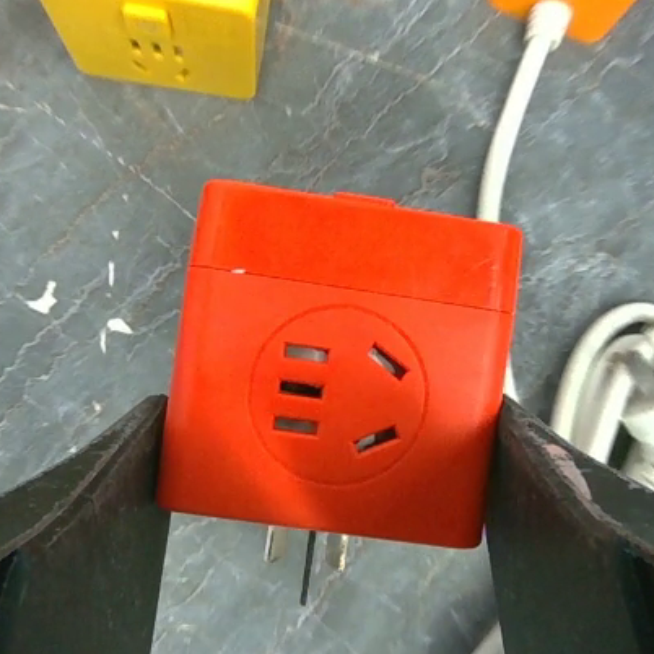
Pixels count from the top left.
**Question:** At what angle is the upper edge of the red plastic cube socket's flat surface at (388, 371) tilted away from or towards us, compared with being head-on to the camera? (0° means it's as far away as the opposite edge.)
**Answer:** Towards us by 4°.

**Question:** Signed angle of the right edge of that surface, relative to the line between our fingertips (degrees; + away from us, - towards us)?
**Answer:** 4

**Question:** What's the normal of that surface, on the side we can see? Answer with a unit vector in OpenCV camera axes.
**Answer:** [0.05, 0.01, -1.00]

